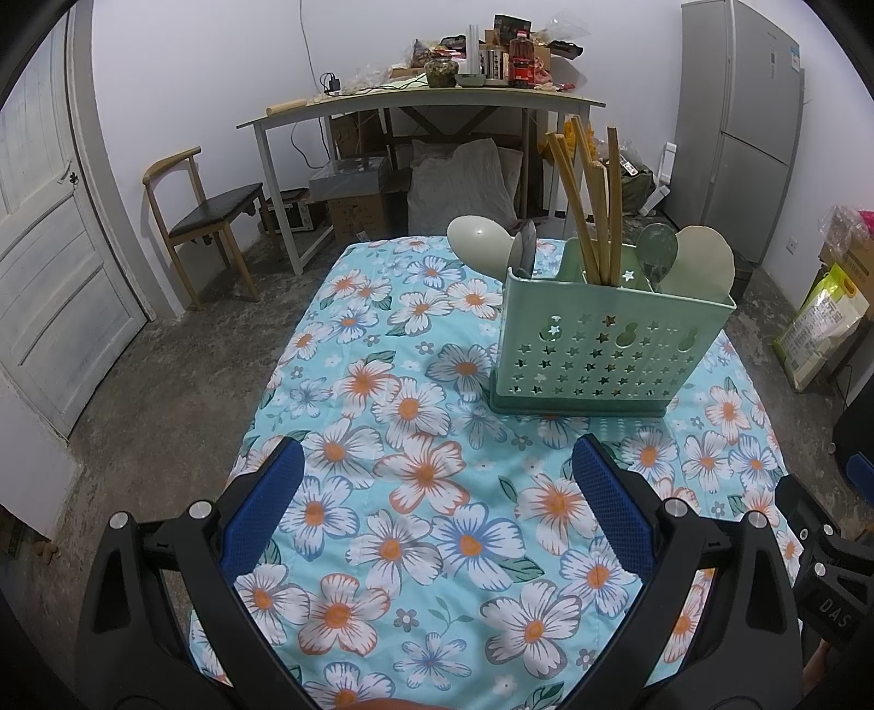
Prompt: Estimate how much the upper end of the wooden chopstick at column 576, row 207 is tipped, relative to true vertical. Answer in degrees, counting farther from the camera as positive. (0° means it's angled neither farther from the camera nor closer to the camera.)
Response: -9

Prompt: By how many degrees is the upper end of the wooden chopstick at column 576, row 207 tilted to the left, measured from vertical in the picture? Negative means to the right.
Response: 15

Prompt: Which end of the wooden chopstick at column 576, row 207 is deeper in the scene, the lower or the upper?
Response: The lower end

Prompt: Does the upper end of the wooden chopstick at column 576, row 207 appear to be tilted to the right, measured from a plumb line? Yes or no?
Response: No

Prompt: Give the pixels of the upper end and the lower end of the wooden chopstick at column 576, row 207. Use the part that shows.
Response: column 552, row 131 and column 594, row 285

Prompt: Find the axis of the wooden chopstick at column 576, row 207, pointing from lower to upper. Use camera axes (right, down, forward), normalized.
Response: x=-0.44, y=-0.61, z=-0.65

